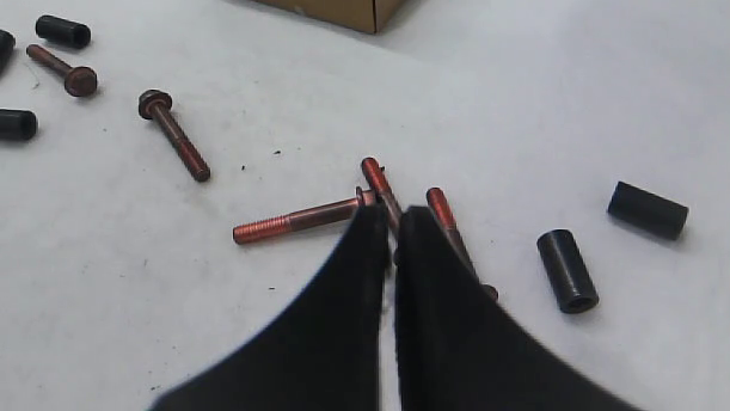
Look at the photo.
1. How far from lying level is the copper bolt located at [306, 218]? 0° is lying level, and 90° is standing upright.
3°
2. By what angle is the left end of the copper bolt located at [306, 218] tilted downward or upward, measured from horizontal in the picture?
15° down
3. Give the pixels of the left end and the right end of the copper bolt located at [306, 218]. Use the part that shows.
[233, 237] and [375, 200]
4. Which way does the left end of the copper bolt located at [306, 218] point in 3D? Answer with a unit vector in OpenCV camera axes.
x=-0.97, y=0.24, z=-0.02
